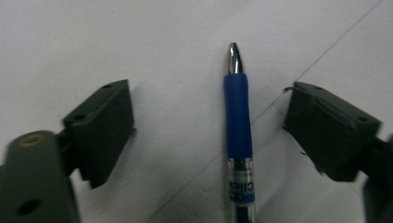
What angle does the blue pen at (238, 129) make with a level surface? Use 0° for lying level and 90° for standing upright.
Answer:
5 degrees.
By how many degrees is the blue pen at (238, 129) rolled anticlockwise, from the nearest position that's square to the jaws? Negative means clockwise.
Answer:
2
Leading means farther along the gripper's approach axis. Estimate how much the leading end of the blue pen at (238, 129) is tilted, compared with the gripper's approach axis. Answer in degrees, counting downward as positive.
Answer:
-64
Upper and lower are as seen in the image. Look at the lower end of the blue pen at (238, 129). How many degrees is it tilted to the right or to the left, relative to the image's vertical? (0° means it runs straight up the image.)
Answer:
To the right by 3 degrees.
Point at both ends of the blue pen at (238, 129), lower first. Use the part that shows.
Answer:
(243, 222) and (233, 43)
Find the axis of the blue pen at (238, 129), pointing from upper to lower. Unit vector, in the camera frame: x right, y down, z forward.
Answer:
(0.02, 0.99, -0.15)
